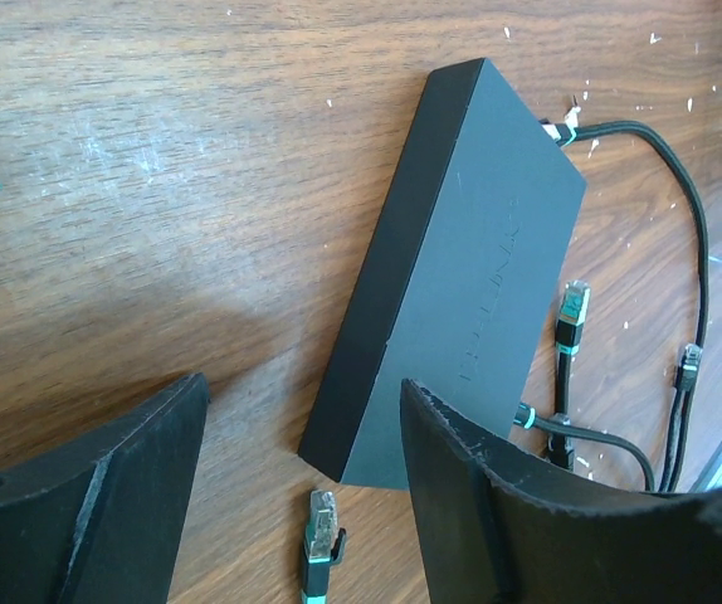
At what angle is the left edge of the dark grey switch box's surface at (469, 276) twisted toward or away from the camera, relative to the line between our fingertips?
38 degrees toward the camera.
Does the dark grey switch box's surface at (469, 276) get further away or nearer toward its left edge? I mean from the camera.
Nearer.
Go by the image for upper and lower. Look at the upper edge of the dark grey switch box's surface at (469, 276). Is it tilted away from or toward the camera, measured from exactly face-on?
Toward the camera.
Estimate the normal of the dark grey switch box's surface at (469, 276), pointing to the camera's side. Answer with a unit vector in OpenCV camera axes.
(0.67, 0.15, -0.73)
